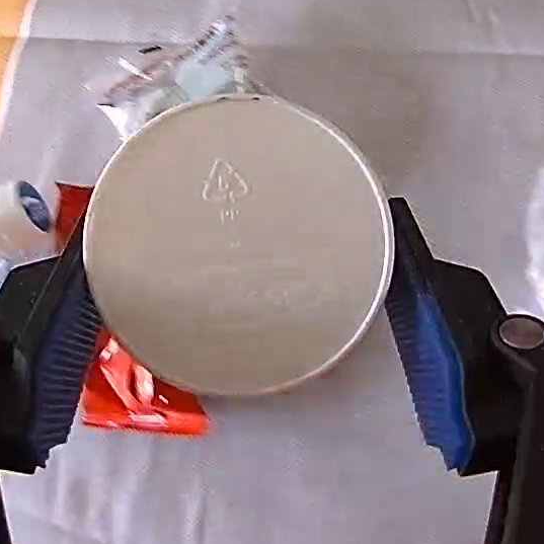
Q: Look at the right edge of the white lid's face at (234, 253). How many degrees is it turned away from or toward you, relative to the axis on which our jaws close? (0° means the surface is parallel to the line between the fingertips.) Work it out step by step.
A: Normal (right, down, forward): x=-0.10, y=0.02, z=-1.00
Line between the fingertips: x=1.00, y=0.00, z=0.04
Result: 8 degrees toward me
